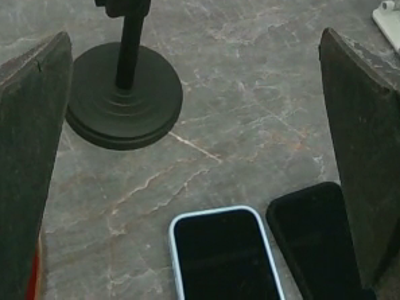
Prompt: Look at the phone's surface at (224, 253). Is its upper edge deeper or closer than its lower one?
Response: Deeper.

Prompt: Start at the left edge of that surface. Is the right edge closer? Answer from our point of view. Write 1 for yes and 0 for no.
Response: 0

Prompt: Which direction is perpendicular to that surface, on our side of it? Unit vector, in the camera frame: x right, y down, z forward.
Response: (0.17, -0.49, -0.85)

